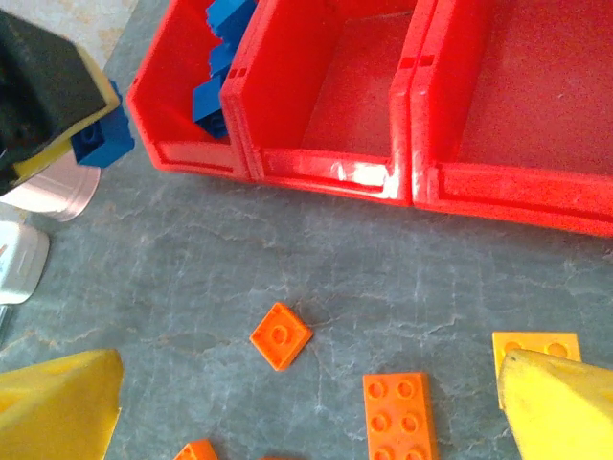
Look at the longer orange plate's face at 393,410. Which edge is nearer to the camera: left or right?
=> The right edge
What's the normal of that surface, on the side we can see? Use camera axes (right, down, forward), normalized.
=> (-0.45, -0.32, -0.84)
